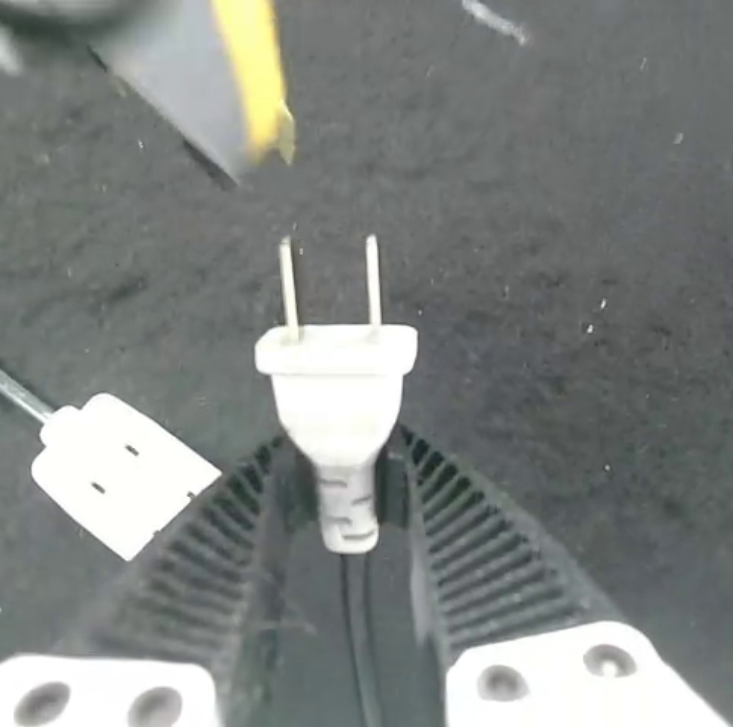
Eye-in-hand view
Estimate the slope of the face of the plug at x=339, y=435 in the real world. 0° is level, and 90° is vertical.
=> 42 deg
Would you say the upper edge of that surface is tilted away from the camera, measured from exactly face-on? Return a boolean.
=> false
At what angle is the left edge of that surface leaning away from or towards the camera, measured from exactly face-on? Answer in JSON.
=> {"direction": "away", "degrees": 6}
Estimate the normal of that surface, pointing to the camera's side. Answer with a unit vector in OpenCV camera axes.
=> (-0.06, 0.34, -0.94)
